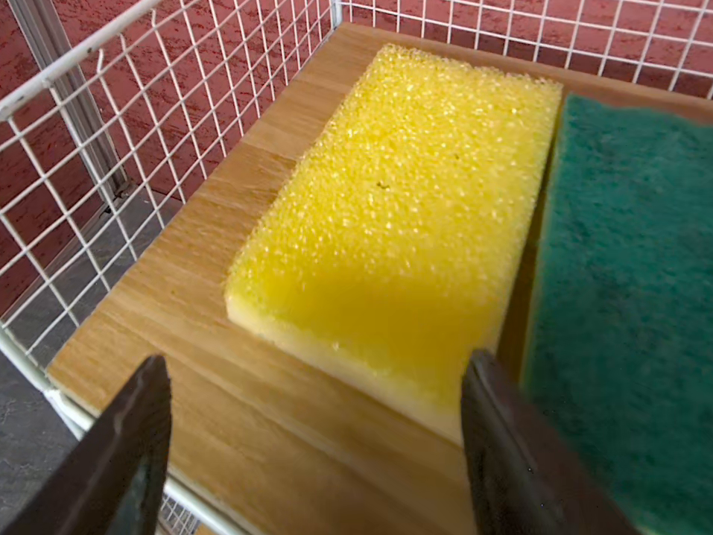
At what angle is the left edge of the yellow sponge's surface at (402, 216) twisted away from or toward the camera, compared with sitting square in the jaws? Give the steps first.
Normal (right, down, forward): x=-0.01, y=-0.56, z=-0.83
Line between the fingertips: x=0.99, y=-0.02, z=0.10
Result: 5° away

